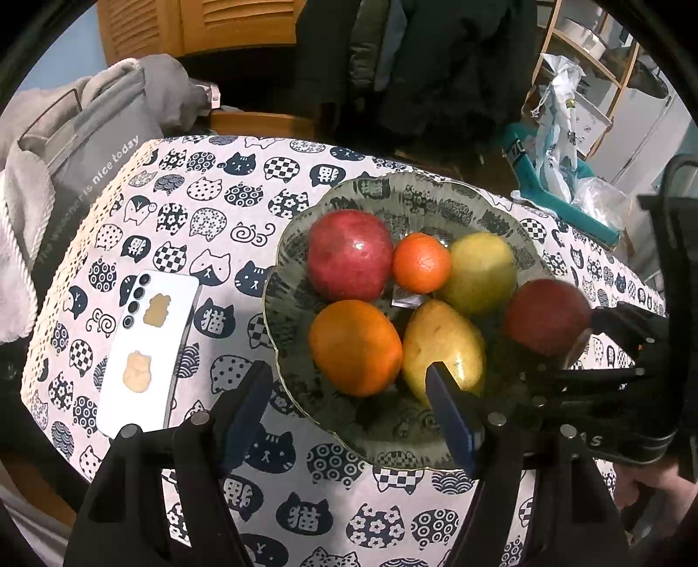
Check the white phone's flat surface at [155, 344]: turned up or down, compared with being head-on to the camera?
up
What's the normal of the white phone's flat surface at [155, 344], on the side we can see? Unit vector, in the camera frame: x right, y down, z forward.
[0.18, -0.50, -0.85]
